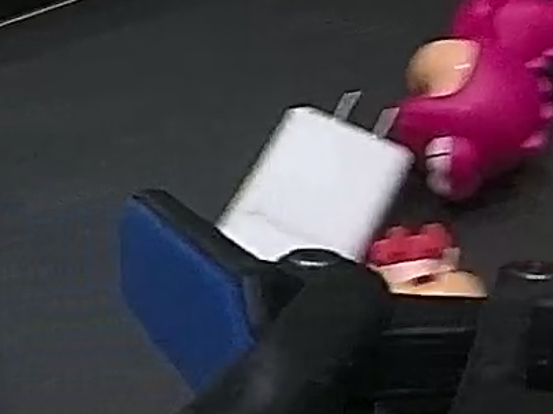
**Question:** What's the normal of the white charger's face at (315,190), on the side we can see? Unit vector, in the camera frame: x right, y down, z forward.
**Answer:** x=-0.01, y=-0.48, z=-0.88

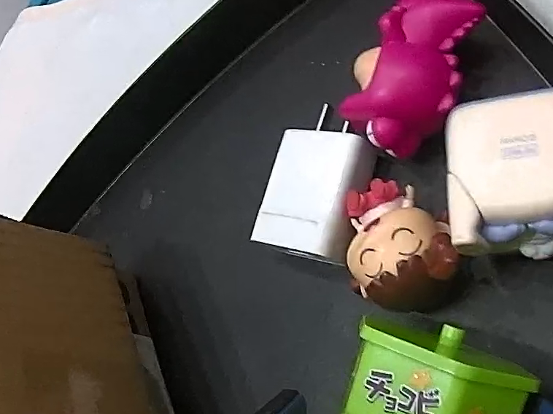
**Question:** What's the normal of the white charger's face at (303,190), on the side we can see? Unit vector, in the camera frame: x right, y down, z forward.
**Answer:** x=-0.58, y=-0.31, z=-0.75

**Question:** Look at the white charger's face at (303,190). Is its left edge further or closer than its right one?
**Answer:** Further.

